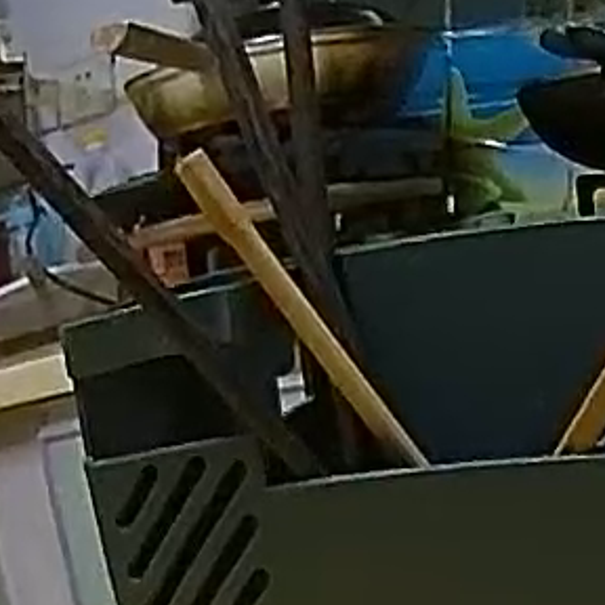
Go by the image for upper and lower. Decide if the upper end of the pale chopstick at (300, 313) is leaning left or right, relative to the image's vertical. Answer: left
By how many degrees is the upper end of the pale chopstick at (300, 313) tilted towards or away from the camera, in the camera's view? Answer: towards by 5 degrees
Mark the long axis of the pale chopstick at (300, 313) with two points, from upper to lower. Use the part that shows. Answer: (183, 156) and (419, 473)
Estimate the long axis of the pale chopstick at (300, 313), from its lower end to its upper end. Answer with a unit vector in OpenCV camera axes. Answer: (-0.60, -0.80, -0.07)
